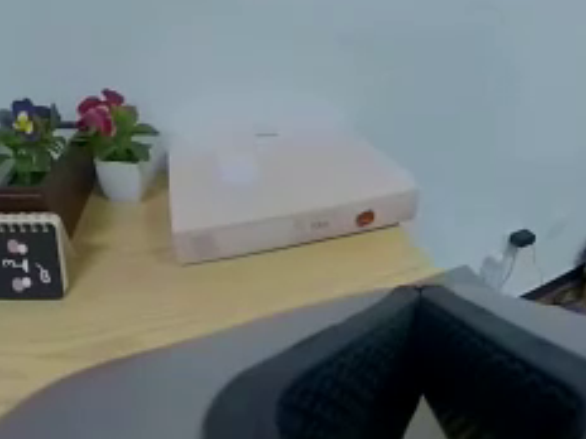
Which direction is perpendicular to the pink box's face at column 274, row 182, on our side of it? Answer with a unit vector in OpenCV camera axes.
[0.02, -0.82, -0.58]
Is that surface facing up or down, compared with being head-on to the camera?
Up.
